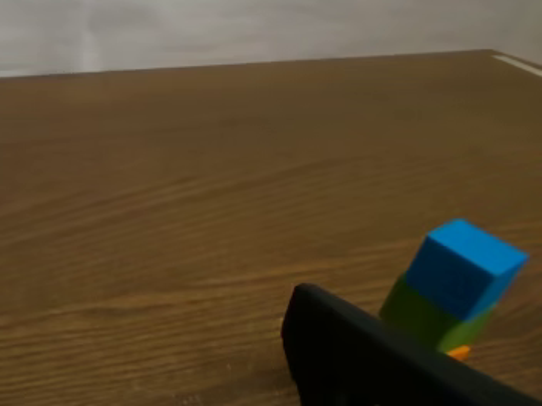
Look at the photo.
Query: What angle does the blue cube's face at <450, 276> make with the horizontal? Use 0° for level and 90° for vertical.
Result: 87 degrees
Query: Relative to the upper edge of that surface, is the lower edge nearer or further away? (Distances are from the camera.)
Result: further away
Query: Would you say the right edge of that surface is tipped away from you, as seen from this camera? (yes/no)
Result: no
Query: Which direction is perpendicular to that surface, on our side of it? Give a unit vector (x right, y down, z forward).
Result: (-0.58, 0.34, -0.74)
